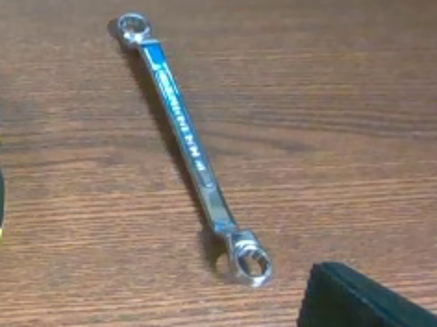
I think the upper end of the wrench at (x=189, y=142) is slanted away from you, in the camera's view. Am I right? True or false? true
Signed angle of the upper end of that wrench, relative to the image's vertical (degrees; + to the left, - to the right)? 23
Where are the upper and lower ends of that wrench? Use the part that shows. (x=133, y=10) and (x=251, y=288)
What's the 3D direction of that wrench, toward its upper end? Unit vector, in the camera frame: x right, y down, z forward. x=-0.34, y=-0.83, z=0.45
